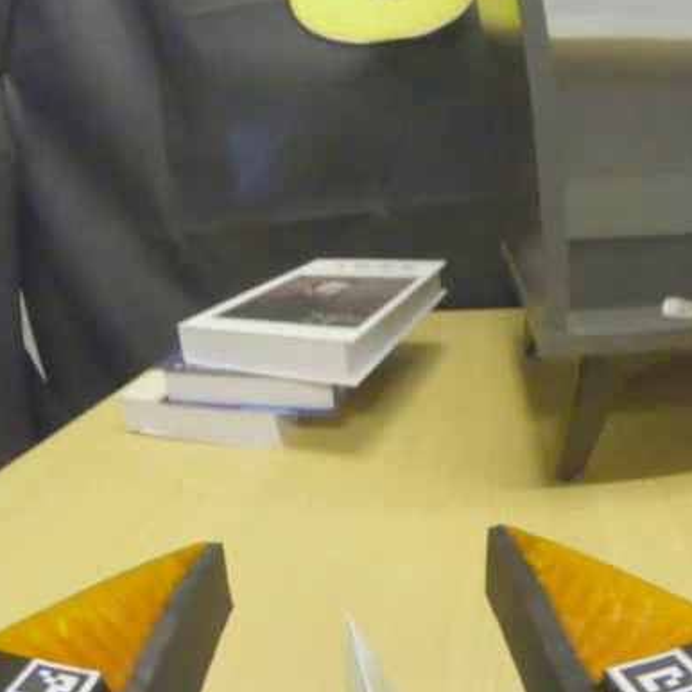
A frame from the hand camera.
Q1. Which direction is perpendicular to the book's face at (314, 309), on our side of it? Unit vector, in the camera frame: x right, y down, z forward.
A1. x=-0.08, y=-0.92, z=-0.39

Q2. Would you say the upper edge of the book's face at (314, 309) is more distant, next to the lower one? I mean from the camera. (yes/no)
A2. Yes

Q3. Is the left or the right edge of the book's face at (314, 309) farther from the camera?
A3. Left

